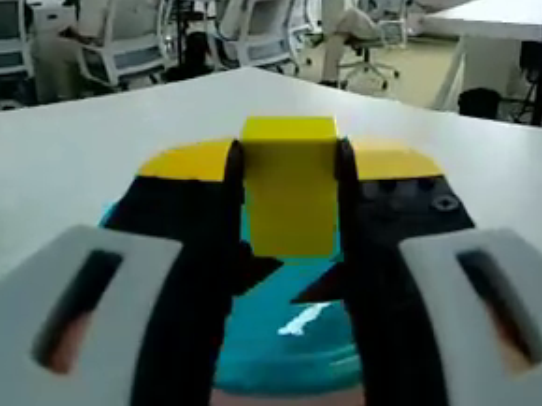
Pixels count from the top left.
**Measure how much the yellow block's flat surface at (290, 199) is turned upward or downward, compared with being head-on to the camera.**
44 deg down

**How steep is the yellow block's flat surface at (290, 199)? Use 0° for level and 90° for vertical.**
81 deg

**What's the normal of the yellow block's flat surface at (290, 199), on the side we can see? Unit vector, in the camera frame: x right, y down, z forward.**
(-0.03, 0.70, -0.71)

